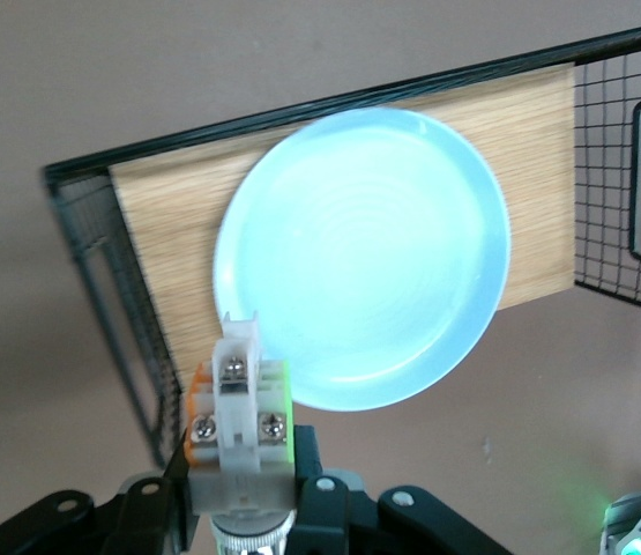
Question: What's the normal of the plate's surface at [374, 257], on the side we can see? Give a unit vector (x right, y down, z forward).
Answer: x=0.28, y=0.31, z=-0.91

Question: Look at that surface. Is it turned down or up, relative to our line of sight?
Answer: Down.

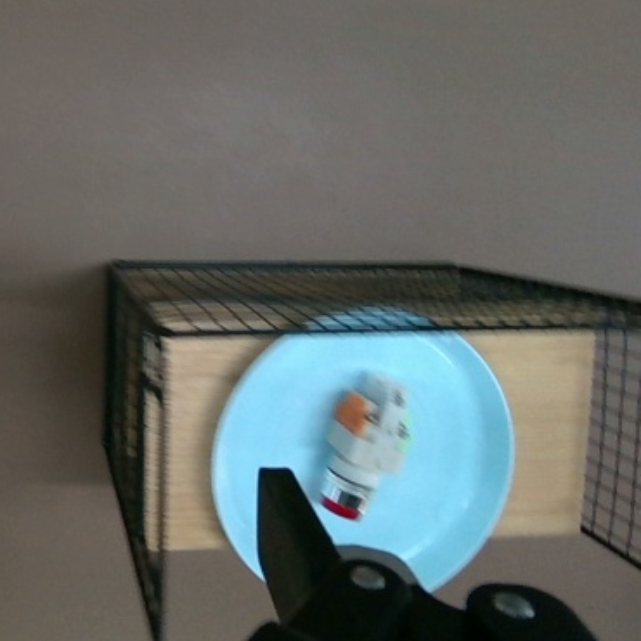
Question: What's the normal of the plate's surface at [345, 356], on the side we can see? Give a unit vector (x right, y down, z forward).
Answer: x=0.39, y=0.25, z=-0.89

